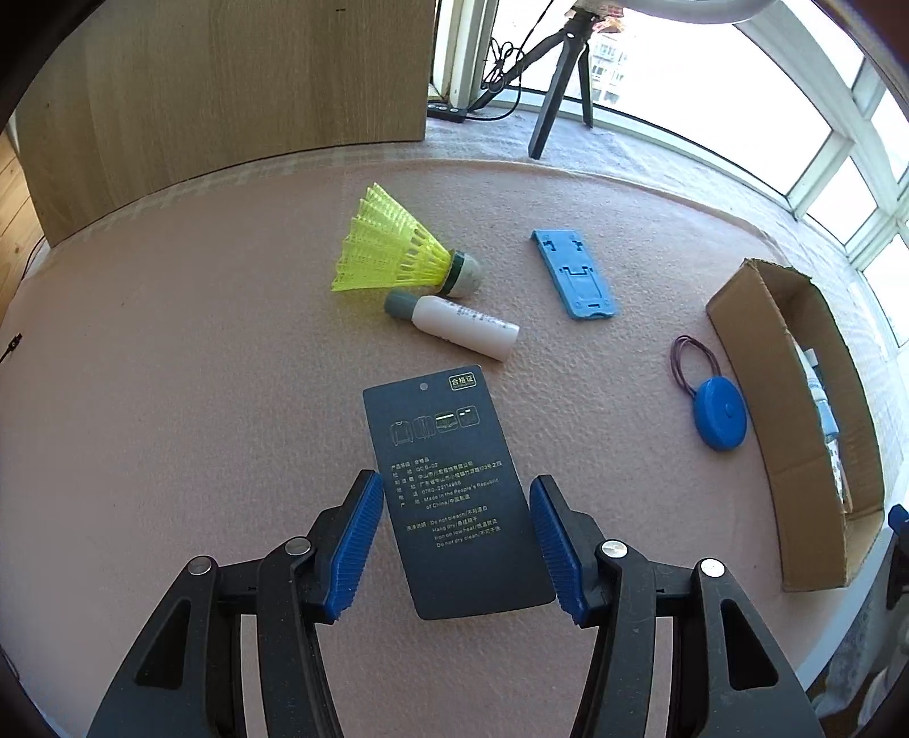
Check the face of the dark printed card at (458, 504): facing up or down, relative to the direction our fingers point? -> up
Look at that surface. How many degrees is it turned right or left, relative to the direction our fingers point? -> left by 3 degrees
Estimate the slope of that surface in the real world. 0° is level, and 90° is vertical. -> 8 degrees
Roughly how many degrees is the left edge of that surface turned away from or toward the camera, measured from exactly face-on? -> away by 1 degree
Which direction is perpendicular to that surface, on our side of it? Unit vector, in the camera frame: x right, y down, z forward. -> (-0.03, -0.43, -0.90)
